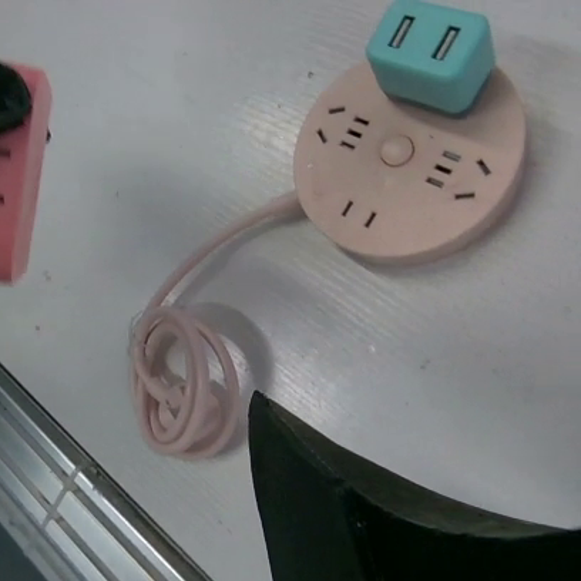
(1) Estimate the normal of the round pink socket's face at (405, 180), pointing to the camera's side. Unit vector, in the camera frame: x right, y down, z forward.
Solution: [-0.33, -0.07, -0.94]
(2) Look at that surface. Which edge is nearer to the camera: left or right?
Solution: The right edge
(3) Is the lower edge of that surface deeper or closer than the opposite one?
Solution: Closer
